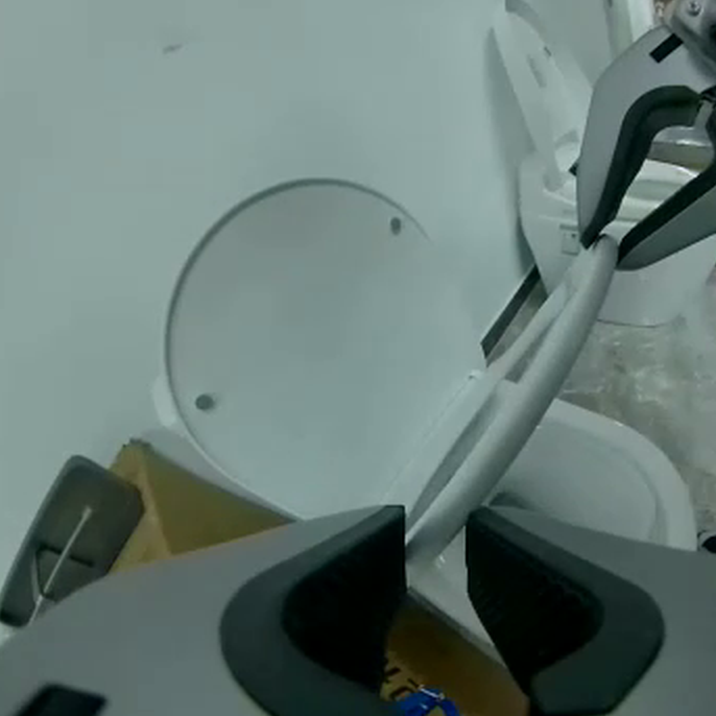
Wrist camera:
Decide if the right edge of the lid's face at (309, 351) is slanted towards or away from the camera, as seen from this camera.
away from the camera
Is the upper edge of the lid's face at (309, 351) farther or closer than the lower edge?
closer
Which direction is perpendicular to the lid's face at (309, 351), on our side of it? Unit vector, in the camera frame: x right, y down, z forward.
(0.54, 0.20, -0.82)
